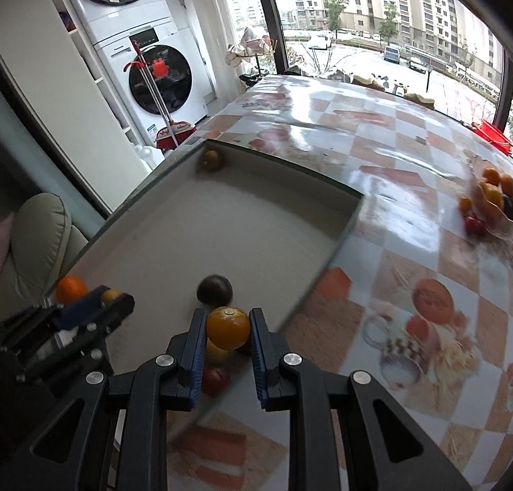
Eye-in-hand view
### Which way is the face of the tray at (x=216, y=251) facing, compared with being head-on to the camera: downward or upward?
up

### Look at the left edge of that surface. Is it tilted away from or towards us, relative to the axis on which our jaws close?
away

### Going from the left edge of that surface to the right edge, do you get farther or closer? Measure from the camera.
closer

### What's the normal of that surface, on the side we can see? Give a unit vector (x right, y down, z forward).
(-0.11, -0.55, -0.83)

